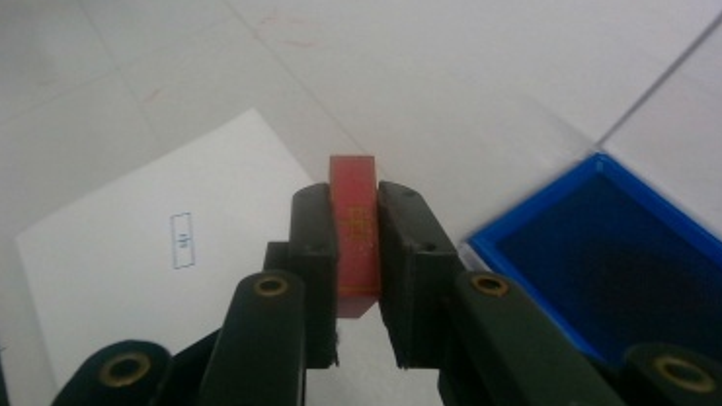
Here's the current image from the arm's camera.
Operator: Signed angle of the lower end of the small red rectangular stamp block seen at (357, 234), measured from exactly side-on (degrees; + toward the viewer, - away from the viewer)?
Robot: 24
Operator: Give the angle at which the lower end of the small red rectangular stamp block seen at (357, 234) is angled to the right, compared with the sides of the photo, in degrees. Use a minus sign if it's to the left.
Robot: 4
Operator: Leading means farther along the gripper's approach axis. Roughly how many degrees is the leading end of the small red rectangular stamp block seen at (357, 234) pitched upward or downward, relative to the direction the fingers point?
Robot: Upward by 44°
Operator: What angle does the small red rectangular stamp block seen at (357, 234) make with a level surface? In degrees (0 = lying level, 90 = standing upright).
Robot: 3°
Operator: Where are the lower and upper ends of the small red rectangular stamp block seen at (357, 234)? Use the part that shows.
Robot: (362, 317) and (351, 155)
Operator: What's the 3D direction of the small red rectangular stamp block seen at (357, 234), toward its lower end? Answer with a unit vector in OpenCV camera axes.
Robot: [0.07, 0.89, -0.46]
